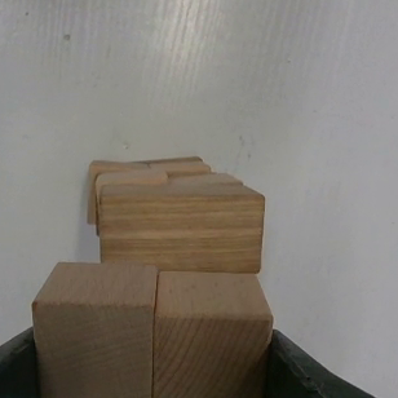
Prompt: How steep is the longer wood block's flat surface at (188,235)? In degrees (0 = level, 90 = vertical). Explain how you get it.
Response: Normal (right, down, forward): [0.19, 0.15, -0.97]
Up: [0.15, 0.16, -0.98]
Result: 3°

